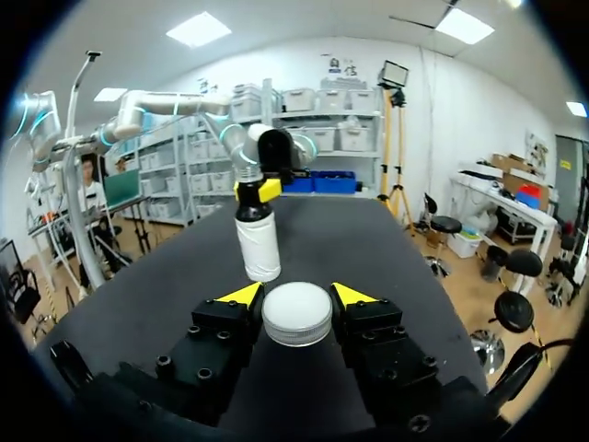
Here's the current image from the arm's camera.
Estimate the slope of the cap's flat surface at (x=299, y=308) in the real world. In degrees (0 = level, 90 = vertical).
5°
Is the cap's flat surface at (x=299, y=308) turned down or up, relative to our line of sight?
Up
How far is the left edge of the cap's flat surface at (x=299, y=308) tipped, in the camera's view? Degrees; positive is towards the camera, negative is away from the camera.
0
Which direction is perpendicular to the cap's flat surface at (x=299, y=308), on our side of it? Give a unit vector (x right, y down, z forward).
[-0.01, -0.92, -0.40]
